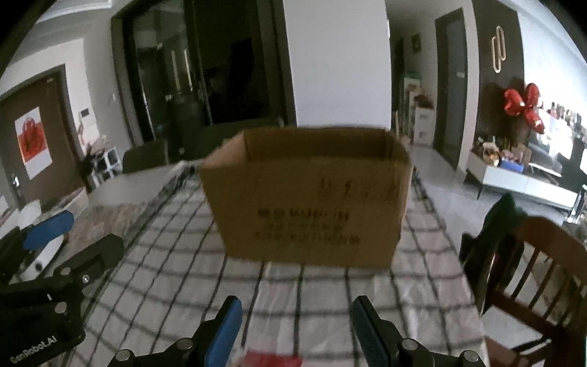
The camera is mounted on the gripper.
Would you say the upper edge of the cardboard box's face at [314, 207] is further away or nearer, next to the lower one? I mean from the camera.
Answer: Nearer
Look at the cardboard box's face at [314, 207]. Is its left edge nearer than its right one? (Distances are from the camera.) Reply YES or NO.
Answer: NO
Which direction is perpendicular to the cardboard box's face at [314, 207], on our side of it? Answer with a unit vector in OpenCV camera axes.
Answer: [-0.21, 0.48, -0.85]
